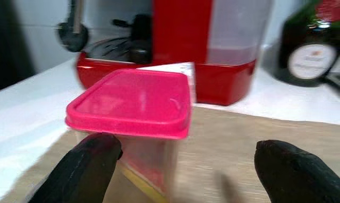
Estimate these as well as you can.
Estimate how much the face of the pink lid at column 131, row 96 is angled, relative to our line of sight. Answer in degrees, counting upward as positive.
68
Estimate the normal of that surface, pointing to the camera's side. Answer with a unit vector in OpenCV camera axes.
x=0.03, y=-0.92, z=-0.40
